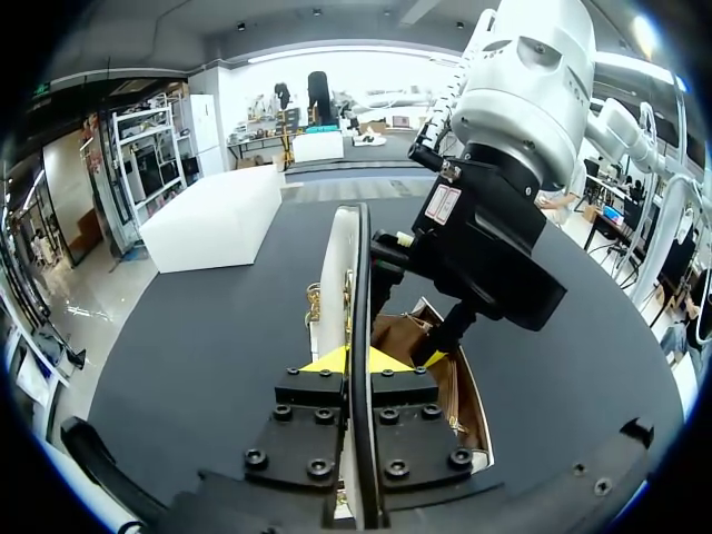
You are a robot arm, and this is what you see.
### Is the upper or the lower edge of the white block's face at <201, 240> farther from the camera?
Lower.

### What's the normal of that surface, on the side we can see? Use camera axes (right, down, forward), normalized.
[0.10, 0.57, -0.82]

